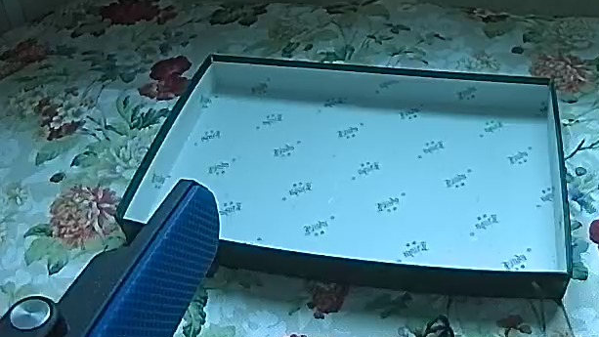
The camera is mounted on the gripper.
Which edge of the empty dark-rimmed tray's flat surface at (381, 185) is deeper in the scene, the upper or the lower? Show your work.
Normal (right, down, forward): [-0.13, -0.68, -0.72]
Result: the upper edge
